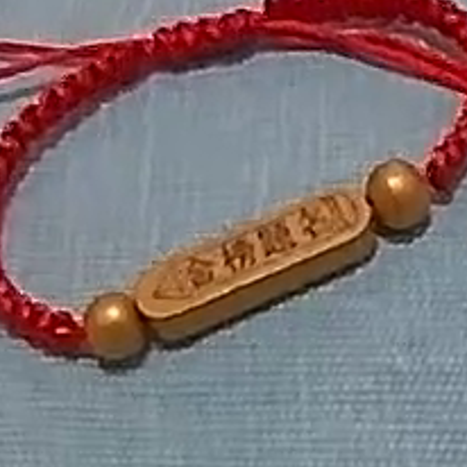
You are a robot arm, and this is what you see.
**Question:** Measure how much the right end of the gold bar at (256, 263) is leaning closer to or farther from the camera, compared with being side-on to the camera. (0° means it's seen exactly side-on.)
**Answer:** 4° farther from the camera

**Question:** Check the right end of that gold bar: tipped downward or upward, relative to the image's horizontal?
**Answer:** upward

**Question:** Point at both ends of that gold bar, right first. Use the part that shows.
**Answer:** (372, 213) and (141, 315)

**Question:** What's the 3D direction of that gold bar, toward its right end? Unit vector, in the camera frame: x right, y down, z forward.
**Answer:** [0.92, -0.39, 0.06]

